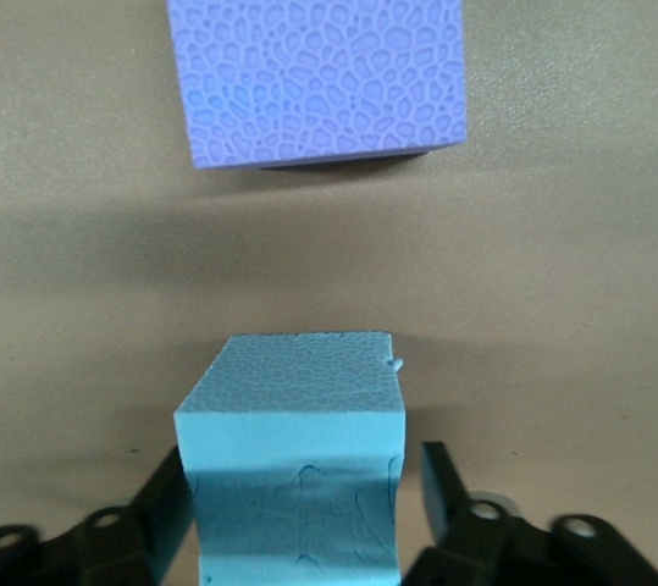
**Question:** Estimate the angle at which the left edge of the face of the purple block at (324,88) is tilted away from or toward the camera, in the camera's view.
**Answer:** Away from the camera by 5°.

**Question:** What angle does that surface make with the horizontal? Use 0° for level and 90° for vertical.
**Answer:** 2°.

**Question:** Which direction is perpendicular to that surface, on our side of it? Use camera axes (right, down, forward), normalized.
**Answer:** [-0.08, 0.21, -0.97]

